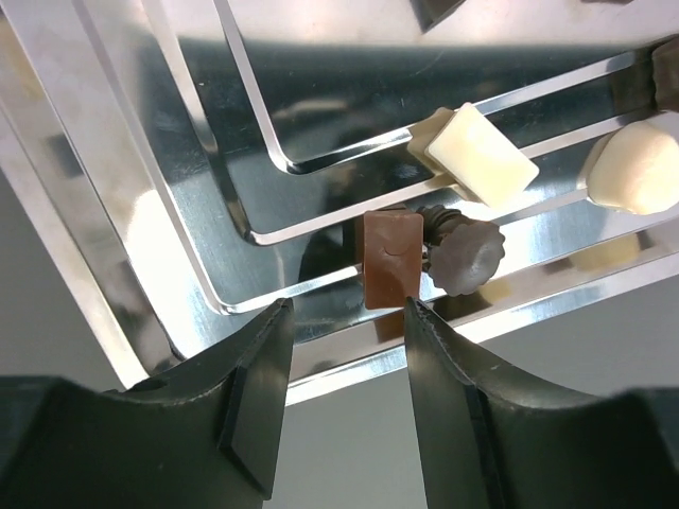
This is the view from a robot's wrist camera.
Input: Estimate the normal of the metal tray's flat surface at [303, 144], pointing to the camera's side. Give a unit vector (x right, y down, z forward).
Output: (0.07, 0.25, -0.97)
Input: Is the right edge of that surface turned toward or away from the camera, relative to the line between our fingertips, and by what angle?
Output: Away by 6 deg
